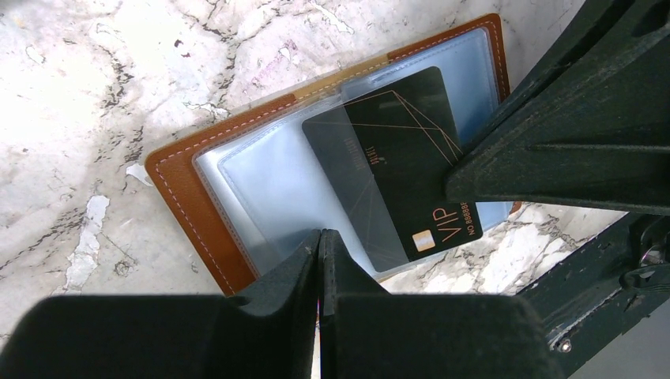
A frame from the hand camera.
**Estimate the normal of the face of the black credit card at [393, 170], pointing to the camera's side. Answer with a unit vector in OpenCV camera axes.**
x=0.06, y=0.42, z=-0.90

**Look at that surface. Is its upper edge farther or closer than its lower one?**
closer

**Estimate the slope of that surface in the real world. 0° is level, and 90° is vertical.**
20 deg

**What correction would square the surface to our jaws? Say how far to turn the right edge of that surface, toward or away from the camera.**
turn it 3 deg toward the camera

